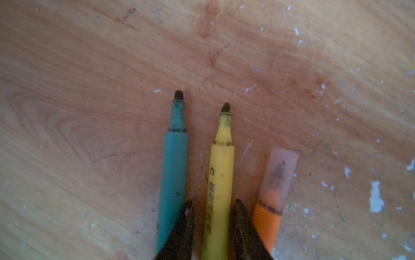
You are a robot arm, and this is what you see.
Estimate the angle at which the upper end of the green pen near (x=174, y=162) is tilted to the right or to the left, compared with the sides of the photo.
5° to the right.

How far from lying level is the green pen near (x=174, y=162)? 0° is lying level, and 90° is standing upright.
1°.

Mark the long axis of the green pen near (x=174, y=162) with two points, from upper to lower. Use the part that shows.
(x=180, y=90) and (x=166, y=252)

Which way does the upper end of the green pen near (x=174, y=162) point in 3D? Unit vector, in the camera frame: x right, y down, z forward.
(0.07, -1.00, 0.05)

